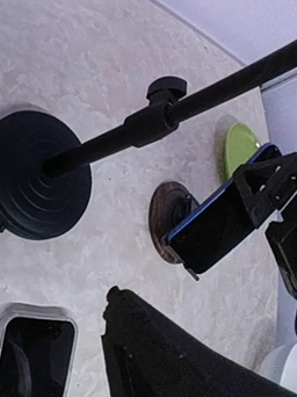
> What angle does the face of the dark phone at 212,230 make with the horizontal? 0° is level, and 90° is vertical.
58 degrees
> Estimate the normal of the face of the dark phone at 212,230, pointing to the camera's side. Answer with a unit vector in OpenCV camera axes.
[-0.10, 0.07, -0.99]
